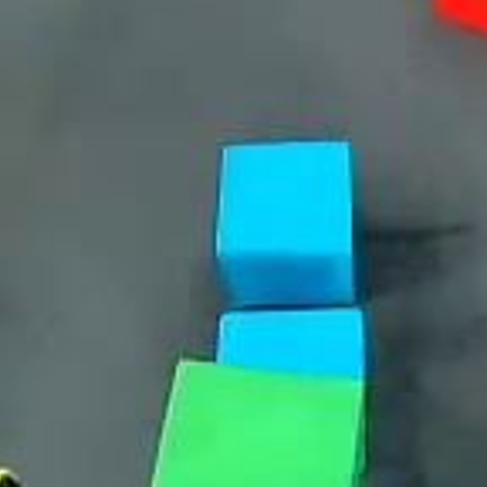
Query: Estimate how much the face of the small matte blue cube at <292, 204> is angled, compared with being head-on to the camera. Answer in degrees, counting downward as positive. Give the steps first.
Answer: Normal (right, down, forward): [-0.15, -0.44, -0.88]
Result: -30
